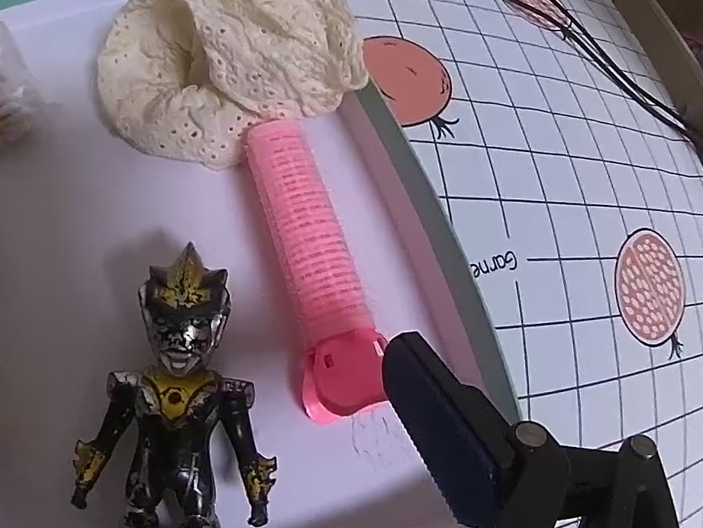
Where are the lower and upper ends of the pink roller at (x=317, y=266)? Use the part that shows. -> (x=357, y=413) and (x=269, y=121)
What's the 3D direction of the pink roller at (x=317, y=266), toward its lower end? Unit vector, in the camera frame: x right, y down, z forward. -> x=0.31, y=0.89, z=-0.33
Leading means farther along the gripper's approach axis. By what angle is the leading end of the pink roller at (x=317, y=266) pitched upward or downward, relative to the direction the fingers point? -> 42 degrees up.
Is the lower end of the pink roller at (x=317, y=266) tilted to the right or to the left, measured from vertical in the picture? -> Right.
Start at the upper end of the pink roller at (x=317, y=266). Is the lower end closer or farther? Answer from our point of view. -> Closer.
